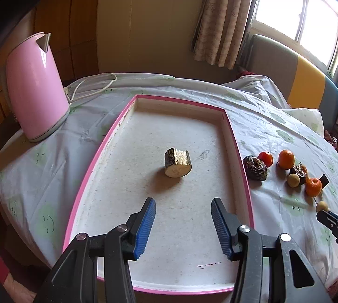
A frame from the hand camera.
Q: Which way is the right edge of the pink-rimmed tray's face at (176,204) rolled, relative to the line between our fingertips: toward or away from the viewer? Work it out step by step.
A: Normal (right, down, forward): [0.09, -0.67, -0.74]
Line between the fingertips: [1.00, 0.00, -0.09]
Result: away
